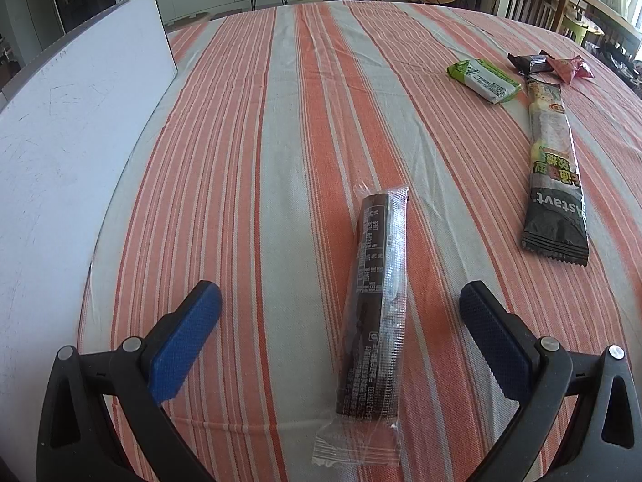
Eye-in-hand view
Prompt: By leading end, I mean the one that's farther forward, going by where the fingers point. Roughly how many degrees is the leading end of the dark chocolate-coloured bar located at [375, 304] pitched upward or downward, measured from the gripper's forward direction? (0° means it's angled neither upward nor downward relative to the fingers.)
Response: 42 deg up

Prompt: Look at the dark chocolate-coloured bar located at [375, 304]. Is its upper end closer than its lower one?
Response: no

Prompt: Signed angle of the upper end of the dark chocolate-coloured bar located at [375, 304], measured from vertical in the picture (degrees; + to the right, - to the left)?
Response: 4

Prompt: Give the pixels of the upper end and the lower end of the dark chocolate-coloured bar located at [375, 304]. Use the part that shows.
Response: [381, 185] and [363, 420]

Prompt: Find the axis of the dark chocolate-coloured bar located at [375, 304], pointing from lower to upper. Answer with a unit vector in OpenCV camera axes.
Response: (0.14, -0.90, 0.40)

